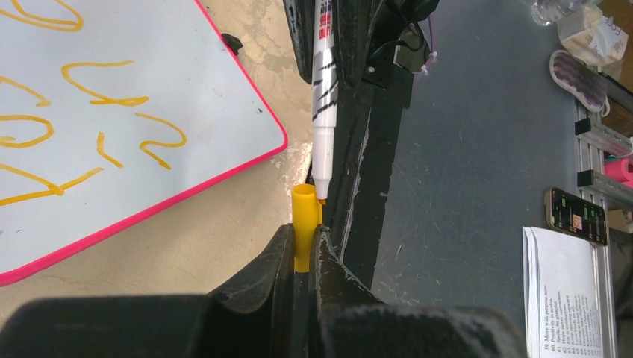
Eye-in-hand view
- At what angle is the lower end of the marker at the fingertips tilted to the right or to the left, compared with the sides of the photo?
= 1° to the left
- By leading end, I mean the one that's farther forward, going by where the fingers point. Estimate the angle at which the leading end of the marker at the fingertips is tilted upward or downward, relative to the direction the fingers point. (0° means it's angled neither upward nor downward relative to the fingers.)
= 57° upward
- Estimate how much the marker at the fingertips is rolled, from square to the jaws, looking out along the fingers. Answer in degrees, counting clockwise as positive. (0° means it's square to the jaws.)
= 0
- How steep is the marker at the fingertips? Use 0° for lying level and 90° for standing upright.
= 28°
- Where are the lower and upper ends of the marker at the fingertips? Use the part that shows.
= (322, 203) and (325, 0)
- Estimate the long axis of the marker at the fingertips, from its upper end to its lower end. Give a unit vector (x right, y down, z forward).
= x=-0.01, y=0.97, z=0.25
